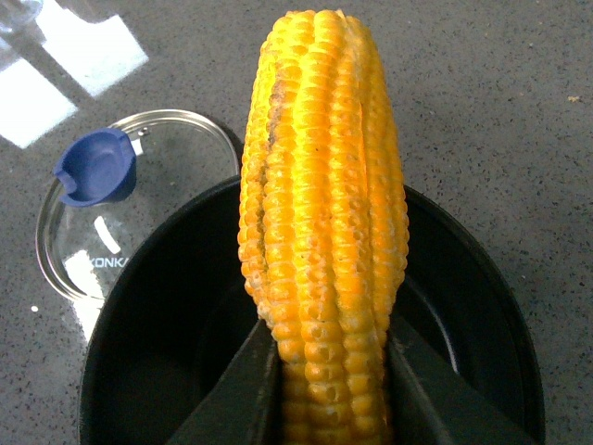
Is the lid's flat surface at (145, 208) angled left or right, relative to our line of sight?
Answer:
left
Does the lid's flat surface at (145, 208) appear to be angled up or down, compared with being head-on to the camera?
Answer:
up
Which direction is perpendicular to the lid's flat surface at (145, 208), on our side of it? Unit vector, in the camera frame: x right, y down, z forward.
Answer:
(-0.18, -0.42, -0.89)
